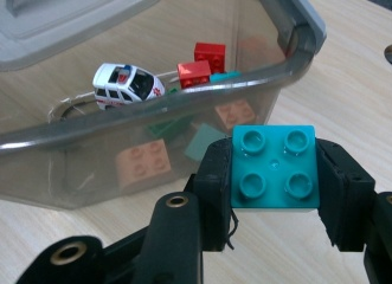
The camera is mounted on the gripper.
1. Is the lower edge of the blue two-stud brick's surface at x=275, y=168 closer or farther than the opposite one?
closer
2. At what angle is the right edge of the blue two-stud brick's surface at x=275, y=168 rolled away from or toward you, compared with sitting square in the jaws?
2° toward
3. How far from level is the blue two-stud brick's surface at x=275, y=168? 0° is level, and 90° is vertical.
8°
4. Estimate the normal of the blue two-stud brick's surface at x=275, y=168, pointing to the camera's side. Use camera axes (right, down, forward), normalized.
x=-0.22, y=-0.38, z=-0.90
